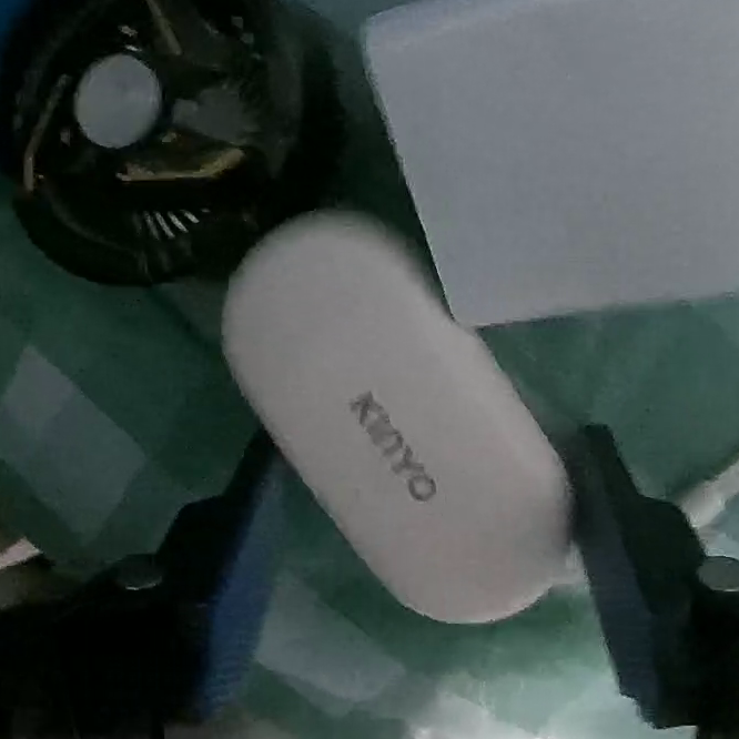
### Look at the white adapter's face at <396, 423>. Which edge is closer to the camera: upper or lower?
Upper

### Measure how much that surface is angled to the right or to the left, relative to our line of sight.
7 degrees left

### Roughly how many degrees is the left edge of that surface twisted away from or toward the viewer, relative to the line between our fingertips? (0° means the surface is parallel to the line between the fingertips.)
4 degrees away

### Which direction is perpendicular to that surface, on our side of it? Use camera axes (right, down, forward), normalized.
(-0.15, 0.21, -0.97)

